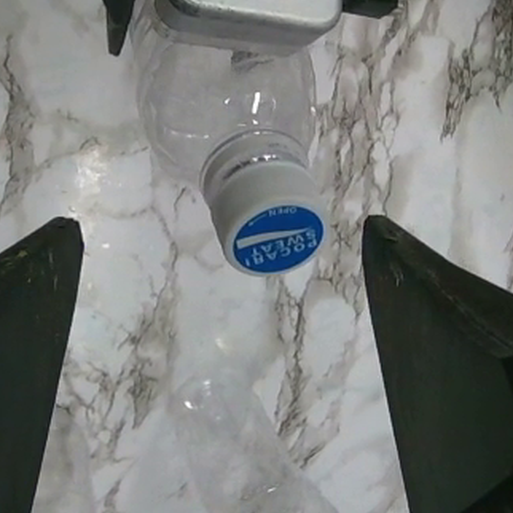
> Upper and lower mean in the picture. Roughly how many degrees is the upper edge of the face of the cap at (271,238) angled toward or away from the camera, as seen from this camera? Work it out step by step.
Normal (right, down, forward): x=0.24, y=0.70, z=-0.67
Result: 45 deg toward
